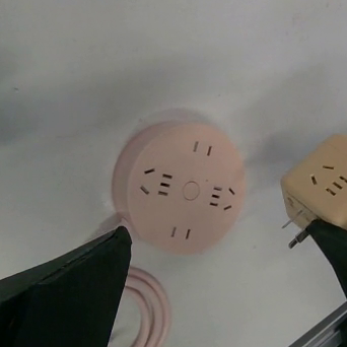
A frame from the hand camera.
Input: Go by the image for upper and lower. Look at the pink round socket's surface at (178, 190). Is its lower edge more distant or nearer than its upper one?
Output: more distant
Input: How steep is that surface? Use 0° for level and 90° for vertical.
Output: 0°
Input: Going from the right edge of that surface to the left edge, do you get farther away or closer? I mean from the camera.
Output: closer
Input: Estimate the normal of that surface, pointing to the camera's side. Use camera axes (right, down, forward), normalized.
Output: x=0.45, y=0.13, z=-0.88
